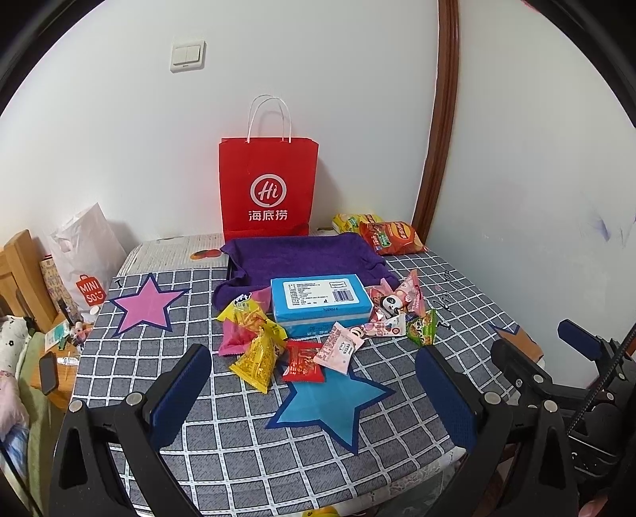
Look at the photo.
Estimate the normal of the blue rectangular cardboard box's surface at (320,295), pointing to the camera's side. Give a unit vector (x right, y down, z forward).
(0.10, -0.83, -0.55)

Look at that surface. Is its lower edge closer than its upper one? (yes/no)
Yes

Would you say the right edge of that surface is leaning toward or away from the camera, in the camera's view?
Away

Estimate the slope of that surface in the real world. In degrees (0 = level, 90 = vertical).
4°

